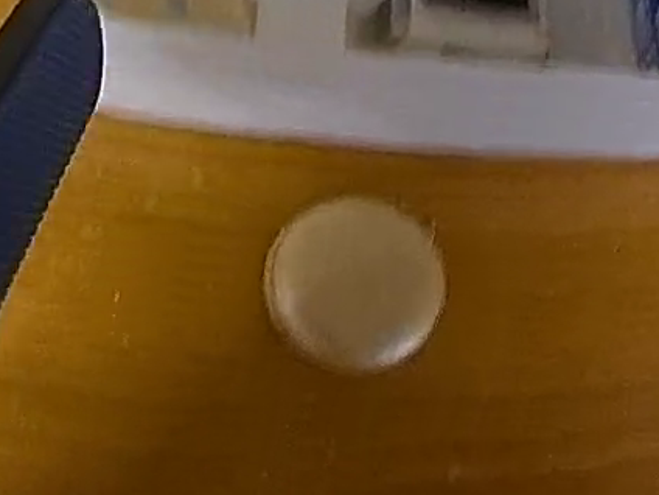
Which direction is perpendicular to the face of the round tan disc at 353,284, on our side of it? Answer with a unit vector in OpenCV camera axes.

[0.29, -0.13, -0.95]

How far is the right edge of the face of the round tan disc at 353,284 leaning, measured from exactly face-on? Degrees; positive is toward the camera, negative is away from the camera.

-18

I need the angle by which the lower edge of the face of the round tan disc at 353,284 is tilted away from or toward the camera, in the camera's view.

6 deg toward the camera.

